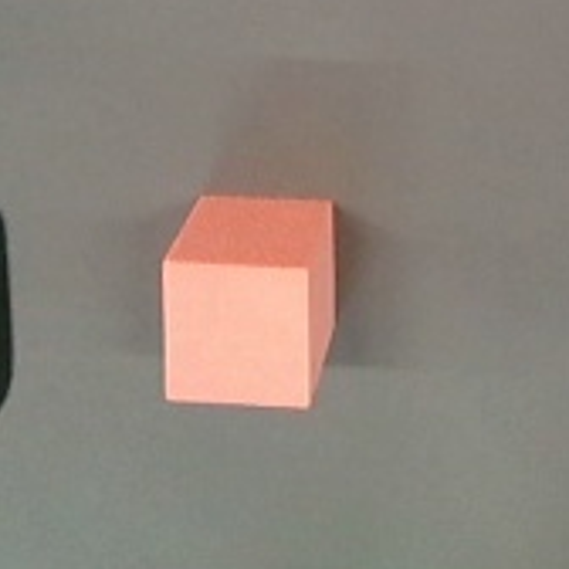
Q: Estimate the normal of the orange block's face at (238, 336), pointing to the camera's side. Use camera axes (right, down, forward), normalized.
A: (-0.20, 0.49, -0.85)
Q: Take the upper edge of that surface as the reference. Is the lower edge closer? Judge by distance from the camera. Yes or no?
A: No.
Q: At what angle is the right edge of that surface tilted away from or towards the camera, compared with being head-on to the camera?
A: 16 degrees towards.
